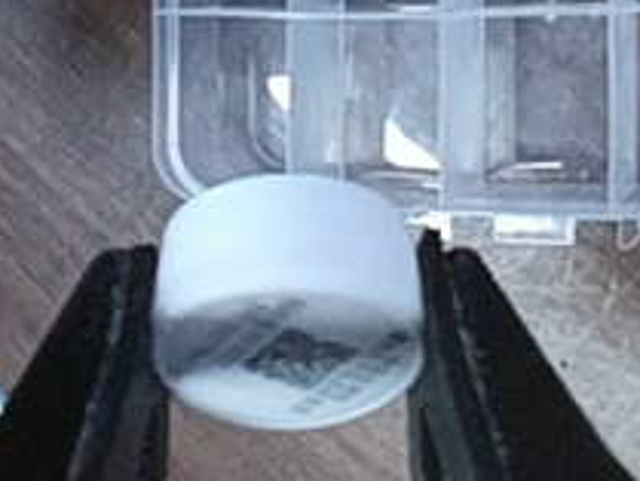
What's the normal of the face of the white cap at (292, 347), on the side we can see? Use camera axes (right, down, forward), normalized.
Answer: [0.11, 0.74, -0.66]
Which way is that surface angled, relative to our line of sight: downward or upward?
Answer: Downward.
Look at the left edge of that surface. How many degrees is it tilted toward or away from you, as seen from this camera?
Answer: Toward me by 8 degrees.
